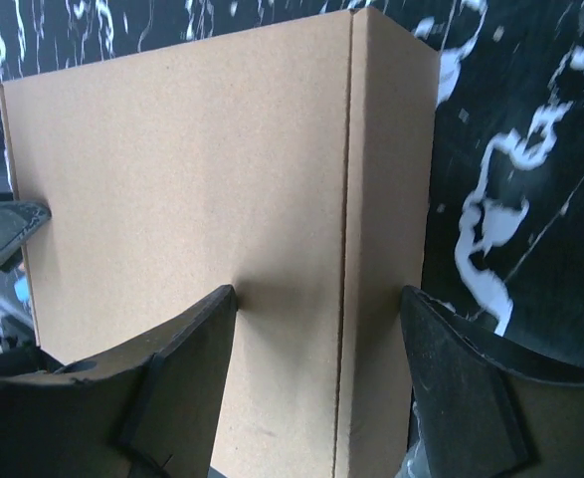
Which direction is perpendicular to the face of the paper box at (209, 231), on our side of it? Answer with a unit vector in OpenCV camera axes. (-0.62, 0.15, -0.77)
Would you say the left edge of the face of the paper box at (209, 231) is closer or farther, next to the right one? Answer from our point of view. Farther.
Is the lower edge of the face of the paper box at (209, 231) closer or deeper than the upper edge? Deeper.
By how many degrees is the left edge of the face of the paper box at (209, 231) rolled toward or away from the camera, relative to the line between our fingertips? 34 degrees away.
